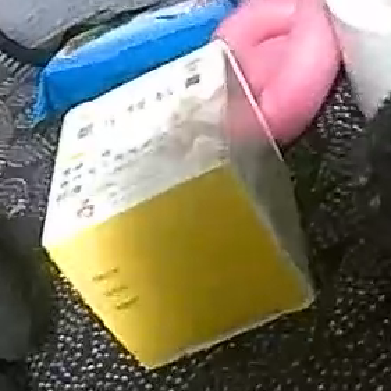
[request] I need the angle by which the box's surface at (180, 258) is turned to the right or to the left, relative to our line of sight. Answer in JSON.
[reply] {"direction": "right", "degrees": 4}
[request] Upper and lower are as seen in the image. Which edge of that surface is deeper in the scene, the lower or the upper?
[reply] The lower edge
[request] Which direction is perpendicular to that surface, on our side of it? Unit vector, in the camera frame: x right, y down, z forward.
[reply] (0.06, 0.59, -0.80)
